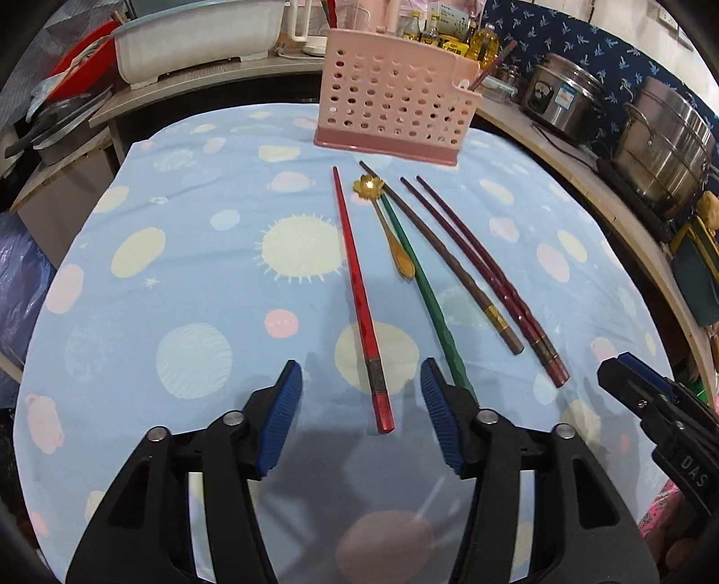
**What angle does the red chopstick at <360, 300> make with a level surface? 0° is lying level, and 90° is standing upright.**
1 degree

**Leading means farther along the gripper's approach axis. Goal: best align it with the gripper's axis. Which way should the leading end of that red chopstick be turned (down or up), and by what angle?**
turn it down by 40 degrees

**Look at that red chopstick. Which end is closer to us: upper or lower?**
lower

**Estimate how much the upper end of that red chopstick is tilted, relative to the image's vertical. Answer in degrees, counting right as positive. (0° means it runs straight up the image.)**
-11

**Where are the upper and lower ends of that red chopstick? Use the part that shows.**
<334, 166> and <387, 433>

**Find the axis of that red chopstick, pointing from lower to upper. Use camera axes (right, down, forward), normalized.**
[-0.16, -0.81, 0.56]

